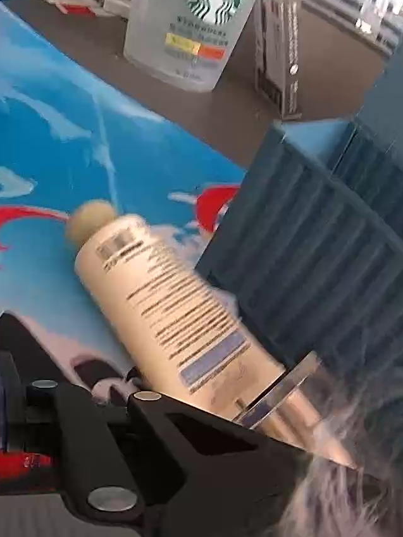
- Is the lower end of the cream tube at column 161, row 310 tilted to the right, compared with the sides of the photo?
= yep
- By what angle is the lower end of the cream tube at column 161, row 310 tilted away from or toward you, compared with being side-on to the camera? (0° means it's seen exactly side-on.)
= toward me by 6 deg
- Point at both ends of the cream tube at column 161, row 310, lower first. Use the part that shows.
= column 242, row 411 and column 75, row 211
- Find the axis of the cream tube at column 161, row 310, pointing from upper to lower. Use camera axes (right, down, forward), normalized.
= x=0.67, y=0.73, z=-0.10
